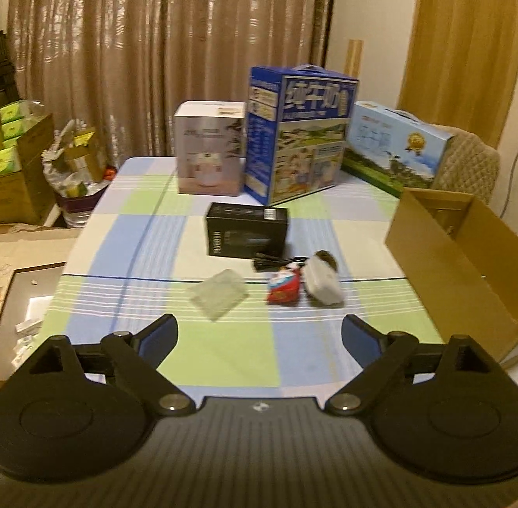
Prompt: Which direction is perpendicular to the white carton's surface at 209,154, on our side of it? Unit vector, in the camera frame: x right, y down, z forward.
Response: [0.03, 0.67, -0.74]

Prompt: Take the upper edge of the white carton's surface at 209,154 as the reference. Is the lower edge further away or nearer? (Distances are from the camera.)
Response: further away

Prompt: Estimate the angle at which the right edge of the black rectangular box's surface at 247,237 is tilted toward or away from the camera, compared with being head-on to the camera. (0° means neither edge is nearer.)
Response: 3° toward the camera

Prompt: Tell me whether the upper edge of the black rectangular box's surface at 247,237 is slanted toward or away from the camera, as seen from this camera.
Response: toward the camera

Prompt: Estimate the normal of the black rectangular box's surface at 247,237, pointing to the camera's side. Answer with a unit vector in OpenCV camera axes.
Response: [-0.02, 0.63, -0.77]

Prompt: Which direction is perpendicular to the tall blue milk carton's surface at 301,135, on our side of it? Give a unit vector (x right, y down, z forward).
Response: [0.58, 0.57, -0.57]

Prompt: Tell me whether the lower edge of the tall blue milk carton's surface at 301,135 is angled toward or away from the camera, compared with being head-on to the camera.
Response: away from the camera

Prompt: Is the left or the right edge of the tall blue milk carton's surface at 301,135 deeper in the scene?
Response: the right edge

